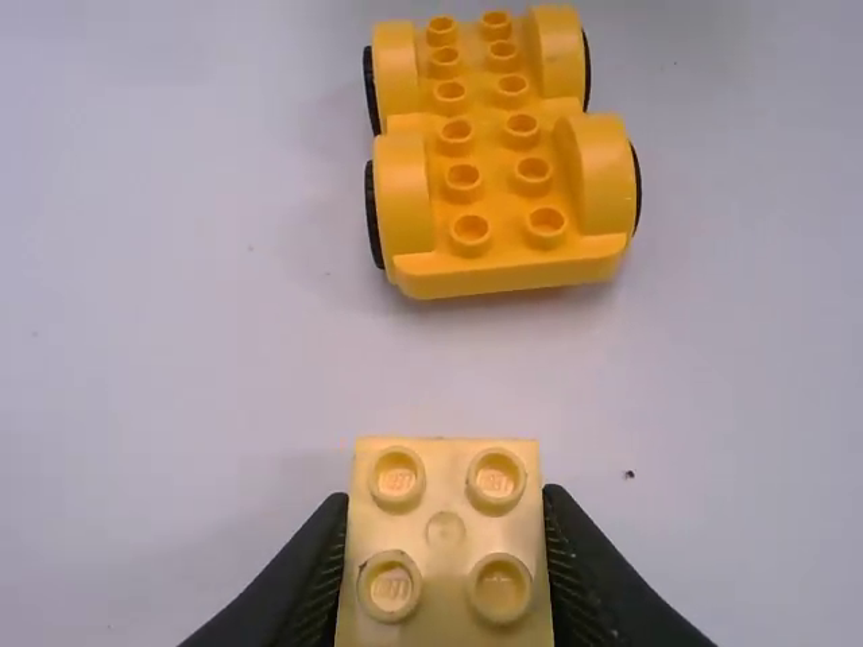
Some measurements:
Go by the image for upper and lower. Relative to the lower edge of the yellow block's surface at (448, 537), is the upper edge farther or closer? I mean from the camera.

farther

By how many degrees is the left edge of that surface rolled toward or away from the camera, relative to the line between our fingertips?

away from the camera by 1°

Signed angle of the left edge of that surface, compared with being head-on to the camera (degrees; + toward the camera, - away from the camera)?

-1

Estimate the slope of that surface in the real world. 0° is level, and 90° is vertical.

2°

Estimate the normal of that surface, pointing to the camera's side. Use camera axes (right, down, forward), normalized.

(-0.04, -0.53, -0.85)

